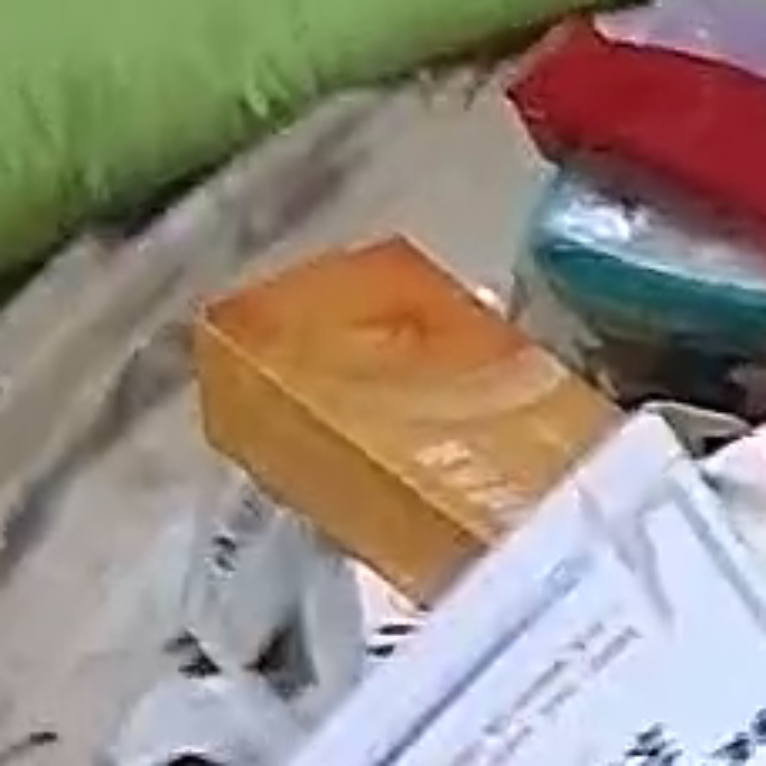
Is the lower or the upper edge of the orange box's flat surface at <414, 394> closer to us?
Lower
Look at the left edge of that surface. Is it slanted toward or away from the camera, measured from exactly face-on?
Away
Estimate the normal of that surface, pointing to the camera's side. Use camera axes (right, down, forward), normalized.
[-0.10, -0.84, -0.53]
